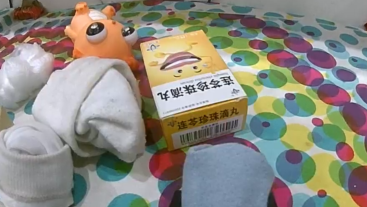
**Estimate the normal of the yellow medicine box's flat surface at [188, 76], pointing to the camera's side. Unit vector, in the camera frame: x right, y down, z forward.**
[-0.09, -0.72, -0.69]

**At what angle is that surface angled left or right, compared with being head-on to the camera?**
Left by 7°

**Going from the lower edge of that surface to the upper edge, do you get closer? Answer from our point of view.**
No

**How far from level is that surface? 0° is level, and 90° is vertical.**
0°

